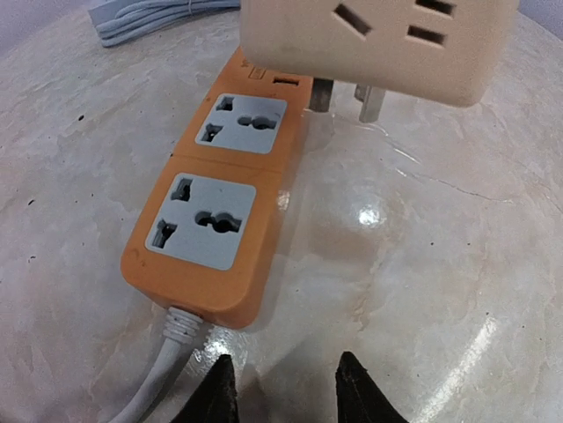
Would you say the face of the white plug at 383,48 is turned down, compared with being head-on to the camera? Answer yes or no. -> yes
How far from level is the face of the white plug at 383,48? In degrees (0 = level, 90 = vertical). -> 78 degrees
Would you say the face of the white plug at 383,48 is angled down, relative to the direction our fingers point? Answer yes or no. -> yes
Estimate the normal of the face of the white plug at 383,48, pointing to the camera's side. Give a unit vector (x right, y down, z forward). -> x=-0.19, y=0.72, z=-0.67
